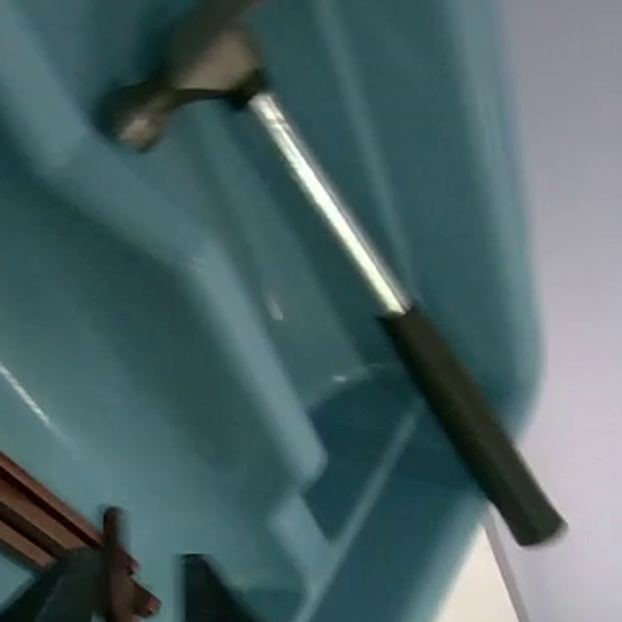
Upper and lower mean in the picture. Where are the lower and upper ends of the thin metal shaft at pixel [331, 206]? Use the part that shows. [404, 313] and [255, 94]
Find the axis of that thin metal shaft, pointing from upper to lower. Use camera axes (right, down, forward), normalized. [0.56, 0.74, 0.37]
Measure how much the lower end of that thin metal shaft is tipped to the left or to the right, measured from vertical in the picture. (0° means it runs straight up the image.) 34 degrees to the right
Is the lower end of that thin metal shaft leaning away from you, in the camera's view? Yes
